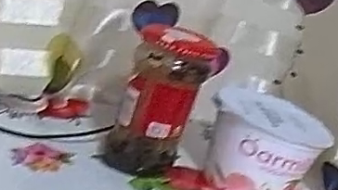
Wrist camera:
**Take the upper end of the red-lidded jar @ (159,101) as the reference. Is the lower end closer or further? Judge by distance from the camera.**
Further

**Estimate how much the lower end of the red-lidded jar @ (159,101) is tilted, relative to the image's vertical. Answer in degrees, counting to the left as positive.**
19

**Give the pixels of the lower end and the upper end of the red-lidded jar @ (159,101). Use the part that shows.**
(134,174) and (185,28)

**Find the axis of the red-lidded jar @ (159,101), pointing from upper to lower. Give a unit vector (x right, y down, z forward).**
[-0.29, 0.90, 0.32]

